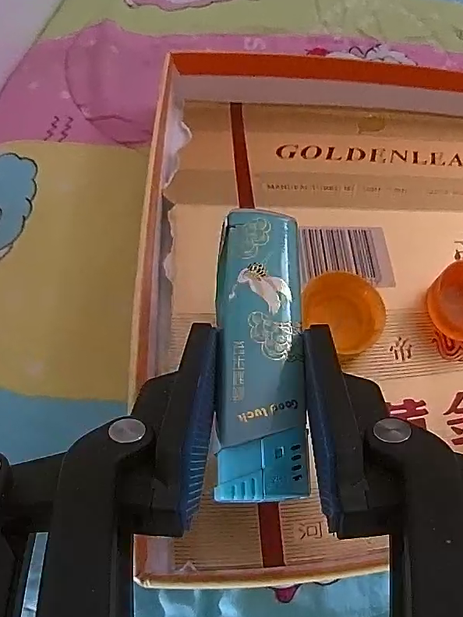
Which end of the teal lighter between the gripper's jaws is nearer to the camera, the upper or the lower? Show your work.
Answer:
Ends: upper 258,209; lower 263,502
Axis, lower to upper (right, down, forward): x=0.01, y=-0.91, z=0.40
Result: Lower.
